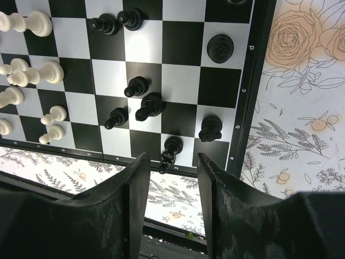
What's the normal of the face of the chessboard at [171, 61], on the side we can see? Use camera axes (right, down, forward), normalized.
(-0.21, 0.41, -0.89)
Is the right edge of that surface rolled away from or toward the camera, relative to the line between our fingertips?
toward
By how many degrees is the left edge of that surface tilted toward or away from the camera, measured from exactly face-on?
13 degrees away
